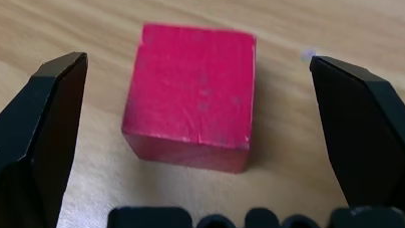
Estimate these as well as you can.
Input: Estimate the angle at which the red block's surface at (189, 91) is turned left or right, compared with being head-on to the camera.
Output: Left by 5 deg
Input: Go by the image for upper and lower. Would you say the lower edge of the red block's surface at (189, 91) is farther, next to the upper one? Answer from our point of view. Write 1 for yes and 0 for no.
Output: 0
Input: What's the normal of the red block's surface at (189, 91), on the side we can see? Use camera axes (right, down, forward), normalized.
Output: [-0.05, -0.33, -0.94]
